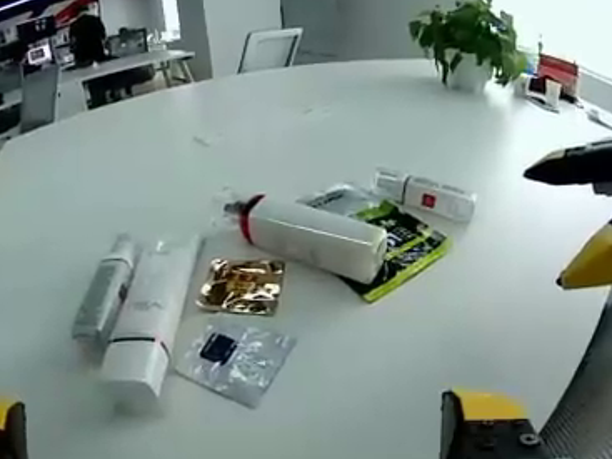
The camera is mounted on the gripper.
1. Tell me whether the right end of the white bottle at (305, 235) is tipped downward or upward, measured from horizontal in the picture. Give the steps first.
Ends: right (383, 262); left (227, 209)
Result: downward
